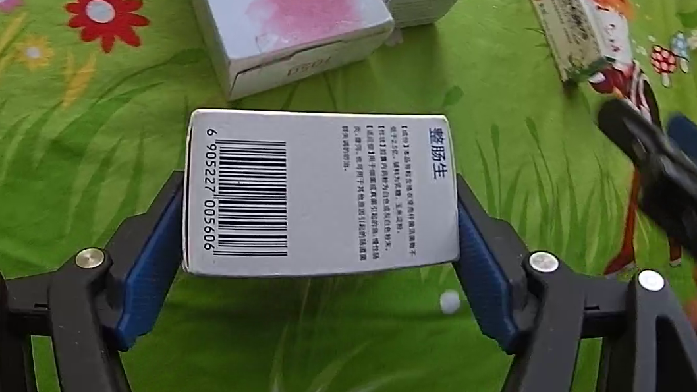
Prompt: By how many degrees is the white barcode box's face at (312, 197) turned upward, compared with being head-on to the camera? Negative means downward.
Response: 5

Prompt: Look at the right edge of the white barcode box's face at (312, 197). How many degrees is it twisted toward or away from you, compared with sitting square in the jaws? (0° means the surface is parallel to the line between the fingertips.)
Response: 11° away.

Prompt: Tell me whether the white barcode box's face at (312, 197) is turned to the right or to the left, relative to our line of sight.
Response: Right.

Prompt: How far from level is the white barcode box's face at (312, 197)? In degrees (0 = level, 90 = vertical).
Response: 5°.

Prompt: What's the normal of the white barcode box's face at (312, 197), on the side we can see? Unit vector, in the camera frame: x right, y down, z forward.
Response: x=0.28, y=-0.09, z=-0.96

